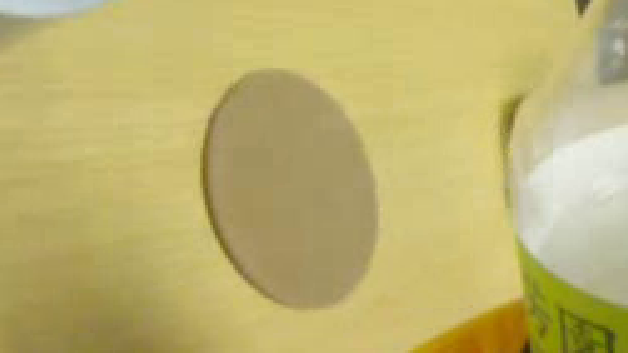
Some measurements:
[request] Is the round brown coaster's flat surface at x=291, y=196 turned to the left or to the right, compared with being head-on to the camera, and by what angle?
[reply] right by 53 deg
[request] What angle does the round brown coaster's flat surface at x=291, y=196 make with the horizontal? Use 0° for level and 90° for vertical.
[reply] 2 deg
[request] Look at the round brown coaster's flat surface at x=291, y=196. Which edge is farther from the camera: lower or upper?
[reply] upper
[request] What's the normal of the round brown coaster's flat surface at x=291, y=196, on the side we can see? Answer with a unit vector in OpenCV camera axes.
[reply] [0.80, -0.15, -0.58]
